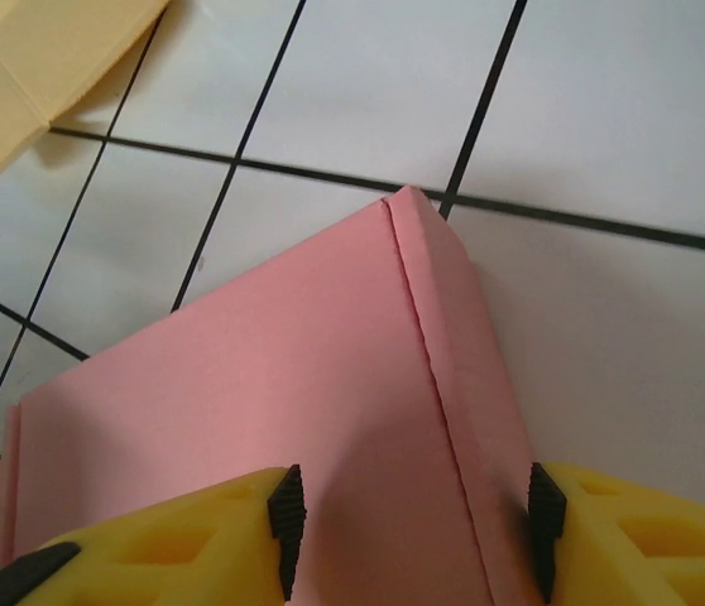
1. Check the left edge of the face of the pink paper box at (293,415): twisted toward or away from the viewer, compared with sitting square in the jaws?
away
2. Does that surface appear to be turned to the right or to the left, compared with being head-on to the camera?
left
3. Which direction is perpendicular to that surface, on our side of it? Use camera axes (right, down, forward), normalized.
[-0.56, -0.23, -0.79]
